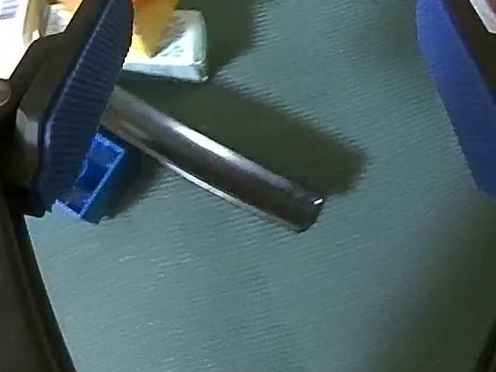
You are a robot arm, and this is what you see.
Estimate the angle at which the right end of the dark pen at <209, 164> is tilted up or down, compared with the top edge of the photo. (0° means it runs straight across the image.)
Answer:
28° down
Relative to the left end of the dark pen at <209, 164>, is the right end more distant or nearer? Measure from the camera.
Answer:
nearer
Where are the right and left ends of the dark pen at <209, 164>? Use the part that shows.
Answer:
<318, 216> and <105, 103>
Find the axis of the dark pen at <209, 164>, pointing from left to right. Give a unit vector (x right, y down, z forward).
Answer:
x=0.88, y=0.47, z=-0.12
